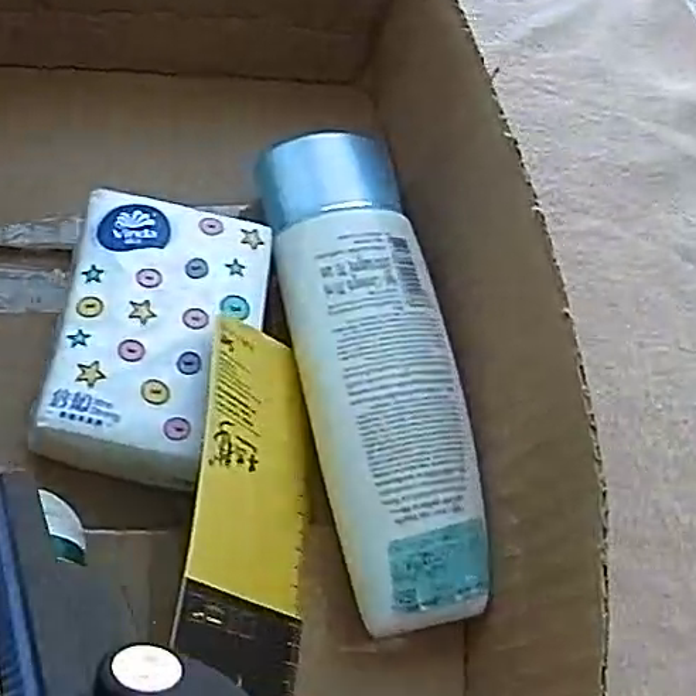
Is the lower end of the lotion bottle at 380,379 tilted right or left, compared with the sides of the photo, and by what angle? 13 deg right
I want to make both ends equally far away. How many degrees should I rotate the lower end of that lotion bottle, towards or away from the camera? Turn it 18 deg away from the camera
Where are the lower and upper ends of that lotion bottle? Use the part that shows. 427,630 and 309,132
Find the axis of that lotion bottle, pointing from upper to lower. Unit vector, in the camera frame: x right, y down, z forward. (0.24, 0.92, -0.32)
